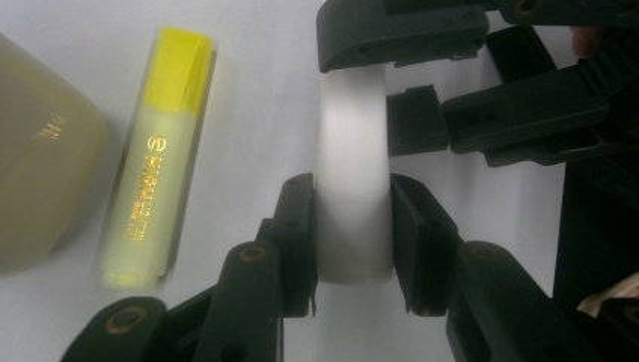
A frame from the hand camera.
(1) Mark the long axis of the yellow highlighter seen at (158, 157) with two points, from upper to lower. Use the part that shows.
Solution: (188, 29) and (128, 290)
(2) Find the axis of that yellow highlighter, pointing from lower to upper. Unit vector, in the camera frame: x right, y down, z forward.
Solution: (0.15, -0.98, 0.16)
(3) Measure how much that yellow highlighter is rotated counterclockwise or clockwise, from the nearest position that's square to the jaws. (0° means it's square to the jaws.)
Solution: CW by 9°
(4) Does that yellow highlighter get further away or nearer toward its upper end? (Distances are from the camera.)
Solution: further away
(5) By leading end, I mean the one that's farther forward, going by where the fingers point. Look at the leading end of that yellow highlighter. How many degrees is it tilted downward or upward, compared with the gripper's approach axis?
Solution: up by 63°
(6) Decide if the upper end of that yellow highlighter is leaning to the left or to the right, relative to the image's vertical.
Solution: right
